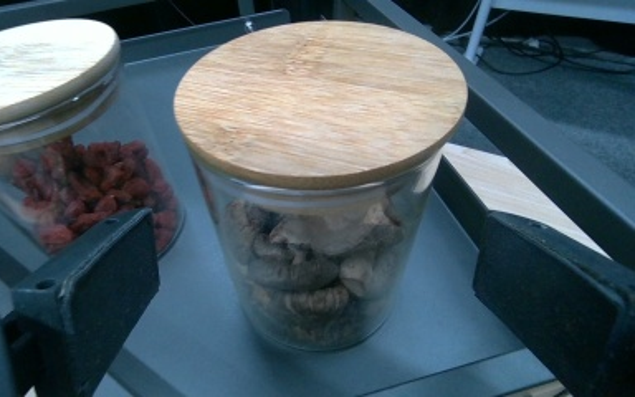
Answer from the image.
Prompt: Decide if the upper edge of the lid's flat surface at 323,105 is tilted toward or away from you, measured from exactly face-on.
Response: away from me

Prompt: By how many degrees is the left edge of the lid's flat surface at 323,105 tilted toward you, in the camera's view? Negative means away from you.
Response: -2

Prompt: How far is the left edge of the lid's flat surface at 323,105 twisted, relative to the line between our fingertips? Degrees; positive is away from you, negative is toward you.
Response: 6

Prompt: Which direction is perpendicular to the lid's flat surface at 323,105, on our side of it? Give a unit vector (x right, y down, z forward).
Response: [-0.02, -0.67, -0.74]

